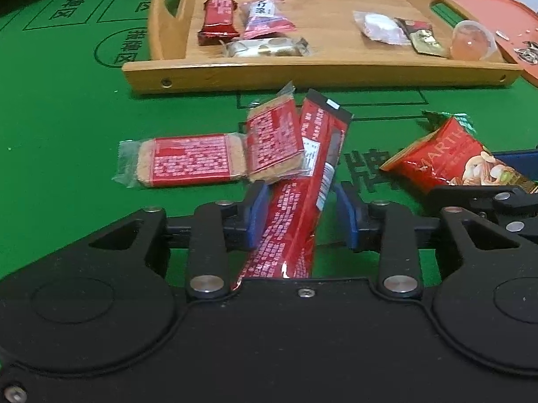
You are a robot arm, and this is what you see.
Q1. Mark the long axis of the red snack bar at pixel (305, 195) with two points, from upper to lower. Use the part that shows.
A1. (335, 96) and (272, 292)

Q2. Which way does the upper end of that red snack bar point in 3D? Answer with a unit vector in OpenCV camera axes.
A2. (0.31, -0.76, 0.57)

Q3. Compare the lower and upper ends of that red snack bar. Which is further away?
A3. Upper.

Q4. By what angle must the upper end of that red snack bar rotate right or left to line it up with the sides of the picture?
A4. Turn it 18° left.

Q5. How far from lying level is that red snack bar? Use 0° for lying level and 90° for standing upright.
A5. 3°.

